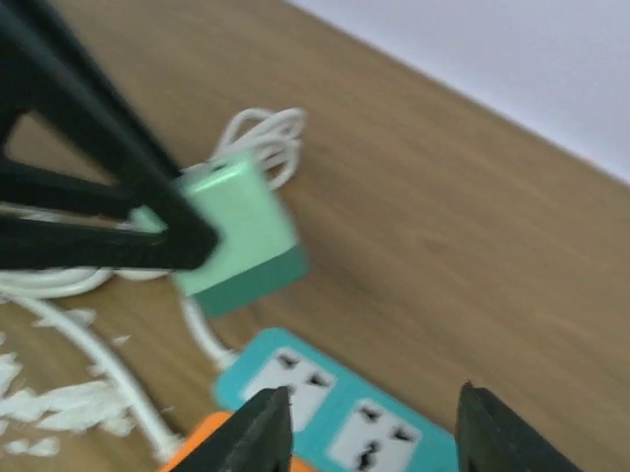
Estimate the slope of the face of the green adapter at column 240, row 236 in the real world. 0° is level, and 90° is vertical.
61 deg.

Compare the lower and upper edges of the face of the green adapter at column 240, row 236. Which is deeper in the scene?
The lower edge.

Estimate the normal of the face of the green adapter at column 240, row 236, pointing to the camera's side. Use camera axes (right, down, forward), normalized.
(0.16, 0.33, -0.93)

